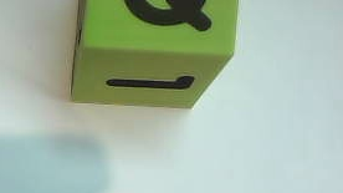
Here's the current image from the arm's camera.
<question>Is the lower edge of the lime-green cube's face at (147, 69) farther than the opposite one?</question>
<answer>yes</answer>
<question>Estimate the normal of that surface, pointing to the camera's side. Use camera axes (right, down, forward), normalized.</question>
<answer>[-0.04, 0.93, -0.36]</answer>
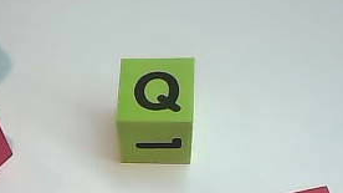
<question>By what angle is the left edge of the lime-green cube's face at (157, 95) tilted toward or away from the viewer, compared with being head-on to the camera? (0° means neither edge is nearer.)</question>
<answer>away by 2 degrees</answer>
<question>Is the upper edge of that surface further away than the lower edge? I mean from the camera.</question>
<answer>yes</answer>
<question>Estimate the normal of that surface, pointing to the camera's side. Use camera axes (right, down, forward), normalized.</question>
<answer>[-0.01, -0.62, -0.79]</answer>
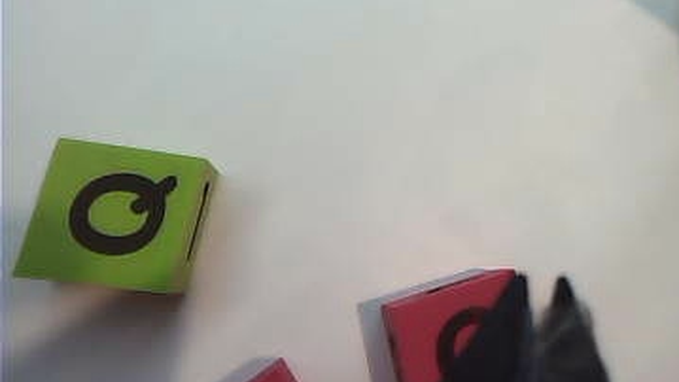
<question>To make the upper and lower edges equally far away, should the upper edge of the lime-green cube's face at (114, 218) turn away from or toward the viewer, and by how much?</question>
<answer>turn it toward the viewer by 4 degrees</answer>
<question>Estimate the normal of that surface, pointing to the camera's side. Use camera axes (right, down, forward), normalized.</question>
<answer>[0.03, -0.08, -1.00]</answer>
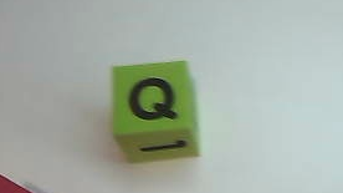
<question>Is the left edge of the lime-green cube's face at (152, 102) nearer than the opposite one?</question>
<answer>no</answer>
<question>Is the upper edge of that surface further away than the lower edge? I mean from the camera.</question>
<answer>yes</answer>
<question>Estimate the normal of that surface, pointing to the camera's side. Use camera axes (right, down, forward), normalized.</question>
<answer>[-0.16, -0.46, -0.87]</answer>
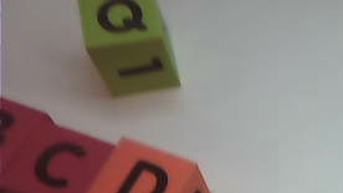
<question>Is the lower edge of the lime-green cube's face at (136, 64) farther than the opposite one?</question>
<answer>yes</answer>
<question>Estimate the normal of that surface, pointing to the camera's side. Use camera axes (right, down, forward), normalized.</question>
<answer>[0.12, 0.74, -0.66]</answer>
